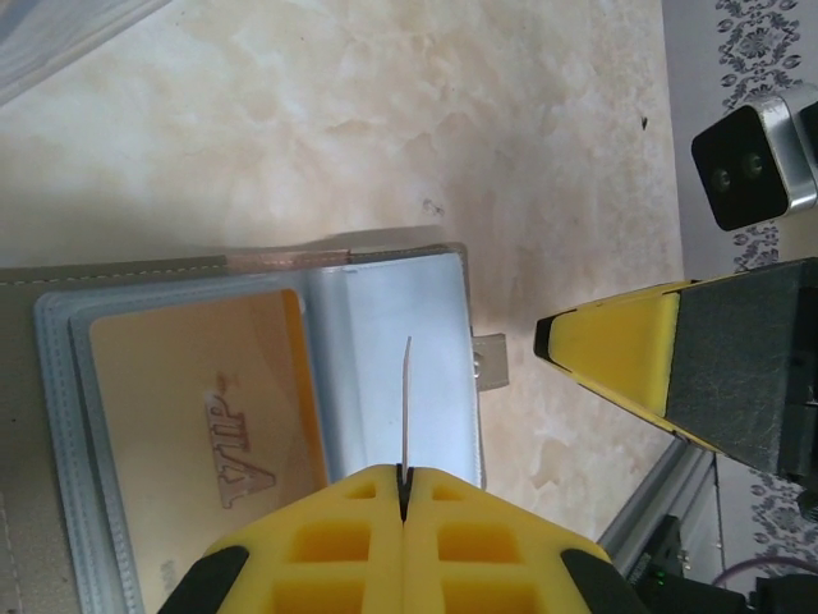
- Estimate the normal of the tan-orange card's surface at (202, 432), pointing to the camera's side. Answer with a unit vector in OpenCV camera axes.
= (0.72, -0.02, -0.70)
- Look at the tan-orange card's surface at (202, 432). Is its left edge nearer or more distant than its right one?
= nearer
